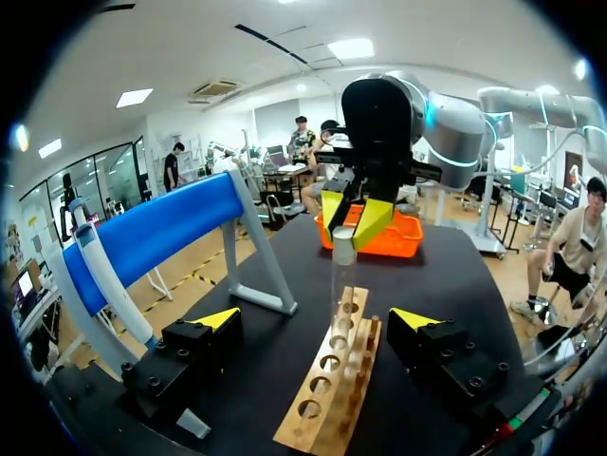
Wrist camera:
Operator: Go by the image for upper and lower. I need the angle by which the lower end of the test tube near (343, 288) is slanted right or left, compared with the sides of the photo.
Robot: 3° left
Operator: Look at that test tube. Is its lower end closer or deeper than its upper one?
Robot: Deeper
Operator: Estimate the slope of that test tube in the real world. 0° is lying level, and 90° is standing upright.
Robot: 86°
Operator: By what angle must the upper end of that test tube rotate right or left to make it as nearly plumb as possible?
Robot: Turn it 2° left
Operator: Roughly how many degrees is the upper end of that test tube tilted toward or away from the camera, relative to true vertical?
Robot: 3° away
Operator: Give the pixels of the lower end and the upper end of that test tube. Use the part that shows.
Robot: (339, 350) and (345, 226)
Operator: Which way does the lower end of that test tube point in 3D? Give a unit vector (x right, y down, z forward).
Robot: [0.06, 0.93, 0.35]
